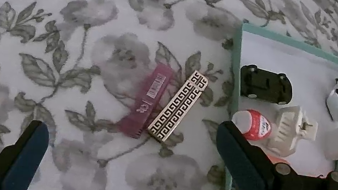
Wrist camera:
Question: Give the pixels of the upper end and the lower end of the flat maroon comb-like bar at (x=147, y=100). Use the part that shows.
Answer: (x=167, y=64) and (x=127, y=135)

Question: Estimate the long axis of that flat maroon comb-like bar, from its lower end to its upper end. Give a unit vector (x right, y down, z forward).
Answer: [0.43, -0.83, 0.36]

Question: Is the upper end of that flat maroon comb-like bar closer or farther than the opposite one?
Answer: farther

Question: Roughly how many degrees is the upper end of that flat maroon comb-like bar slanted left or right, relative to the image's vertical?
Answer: right by 29 degrees

